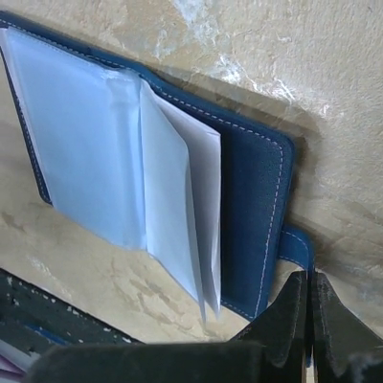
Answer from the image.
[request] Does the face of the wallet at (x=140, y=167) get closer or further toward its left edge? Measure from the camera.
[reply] further
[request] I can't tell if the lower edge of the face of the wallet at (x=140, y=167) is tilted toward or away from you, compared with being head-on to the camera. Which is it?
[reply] away
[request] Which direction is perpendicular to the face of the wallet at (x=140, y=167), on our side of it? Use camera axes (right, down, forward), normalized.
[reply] [-0.59, 0.43, -0.68]
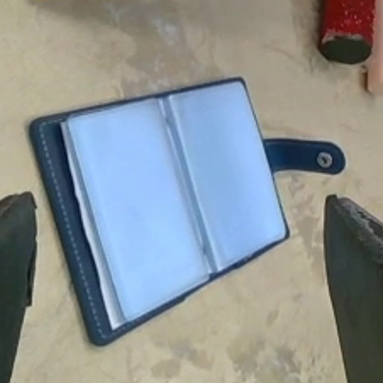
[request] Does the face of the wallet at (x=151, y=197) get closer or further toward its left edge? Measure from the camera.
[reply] closer
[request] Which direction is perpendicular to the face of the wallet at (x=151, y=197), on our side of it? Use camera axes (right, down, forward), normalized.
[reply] [0.70, -0.17, -0.69]
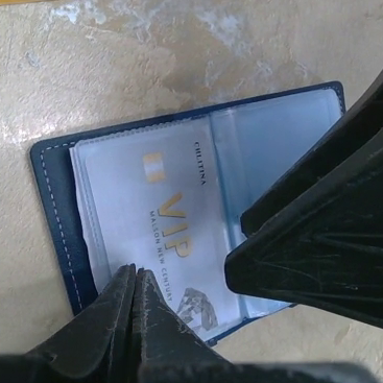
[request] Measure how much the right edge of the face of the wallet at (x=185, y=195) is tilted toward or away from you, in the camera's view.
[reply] 31 deg away
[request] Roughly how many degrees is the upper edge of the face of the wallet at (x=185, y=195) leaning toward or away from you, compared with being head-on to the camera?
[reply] 2 deg toward
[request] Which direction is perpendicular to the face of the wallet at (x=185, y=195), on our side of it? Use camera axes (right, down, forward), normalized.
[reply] [0.52, 0.03, -0.85]
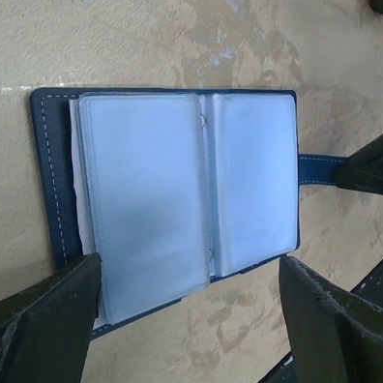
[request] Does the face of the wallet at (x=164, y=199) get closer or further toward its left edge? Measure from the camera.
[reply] closer
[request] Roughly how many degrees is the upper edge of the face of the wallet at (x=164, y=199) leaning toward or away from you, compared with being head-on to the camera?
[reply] 7 deg toward
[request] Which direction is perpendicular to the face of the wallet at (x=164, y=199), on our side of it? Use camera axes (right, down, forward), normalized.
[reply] [0.62, 0.09, -0.78]
